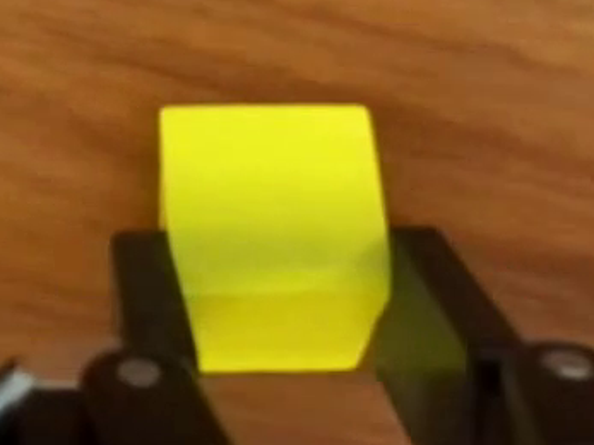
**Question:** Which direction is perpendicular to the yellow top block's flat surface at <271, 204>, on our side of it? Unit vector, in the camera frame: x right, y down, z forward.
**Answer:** (0.14, -0.44, -0.89)

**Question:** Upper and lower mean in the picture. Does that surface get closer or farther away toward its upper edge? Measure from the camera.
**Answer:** Farther away.

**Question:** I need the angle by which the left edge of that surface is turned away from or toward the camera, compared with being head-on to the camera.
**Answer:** Toward by 8°.

